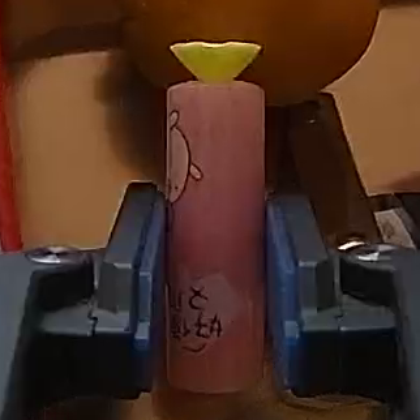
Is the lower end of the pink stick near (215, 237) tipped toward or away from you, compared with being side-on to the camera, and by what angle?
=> 5° toward me
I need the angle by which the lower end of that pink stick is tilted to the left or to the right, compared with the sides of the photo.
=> 0°
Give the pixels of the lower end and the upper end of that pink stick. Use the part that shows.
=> (216, 393) and (214, 81)
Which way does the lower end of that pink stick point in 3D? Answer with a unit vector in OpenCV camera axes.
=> [0.00, 0.99, -0.11]
